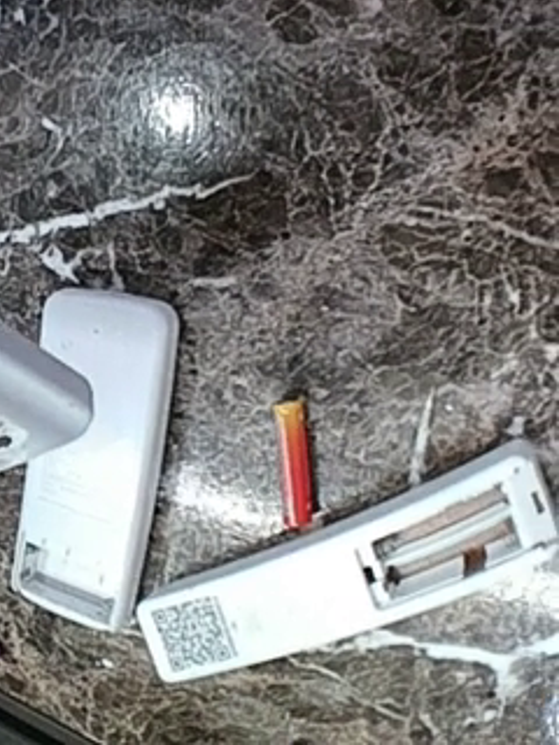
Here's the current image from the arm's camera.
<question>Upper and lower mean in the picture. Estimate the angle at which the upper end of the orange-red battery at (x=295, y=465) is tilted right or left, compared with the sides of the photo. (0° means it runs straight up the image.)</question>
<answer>Left by 4 degrees</answer>
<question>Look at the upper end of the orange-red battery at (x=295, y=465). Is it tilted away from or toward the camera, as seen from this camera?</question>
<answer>Toward the camera</answer>
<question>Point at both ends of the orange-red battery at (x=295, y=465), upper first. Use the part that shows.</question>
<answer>(x=290, y=401) and (x=299, y=529)</answer>
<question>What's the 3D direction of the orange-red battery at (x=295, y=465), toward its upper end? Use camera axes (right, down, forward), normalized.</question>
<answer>(-0.14, -0.98, -0.12)</answer>
